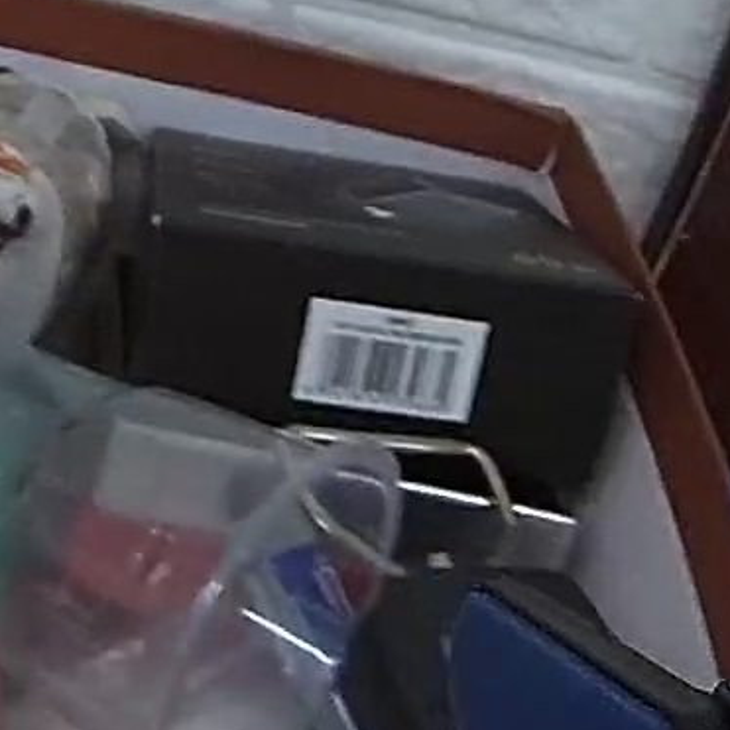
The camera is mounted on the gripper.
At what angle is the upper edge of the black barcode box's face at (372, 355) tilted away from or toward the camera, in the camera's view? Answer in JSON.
{"direction": "toward", "degrees": 13}
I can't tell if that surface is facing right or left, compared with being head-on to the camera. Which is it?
right
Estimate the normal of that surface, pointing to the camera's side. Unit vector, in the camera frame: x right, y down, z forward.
x=0.17, y=0.23, z=-0.96
